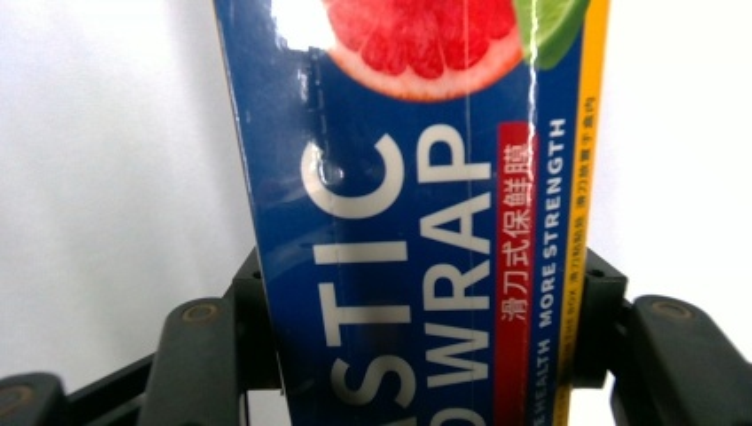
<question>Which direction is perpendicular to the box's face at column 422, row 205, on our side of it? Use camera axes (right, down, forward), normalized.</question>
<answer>[0.00, 0.30, -0.96]</answer>
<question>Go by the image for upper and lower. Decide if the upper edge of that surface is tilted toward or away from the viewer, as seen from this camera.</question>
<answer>Toward.</answer>
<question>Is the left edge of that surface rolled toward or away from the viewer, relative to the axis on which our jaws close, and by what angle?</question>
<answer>0 degrees.</answer>
